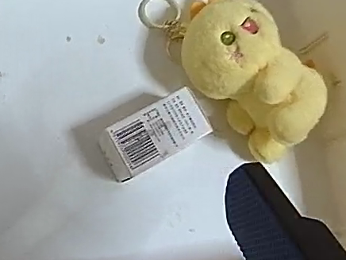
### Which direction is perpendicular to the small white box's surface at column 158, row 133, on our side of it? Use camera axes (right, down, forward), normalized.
x=0.29, y=-0.20, z=-0.94

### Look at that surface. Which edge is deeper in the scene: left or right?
Right.

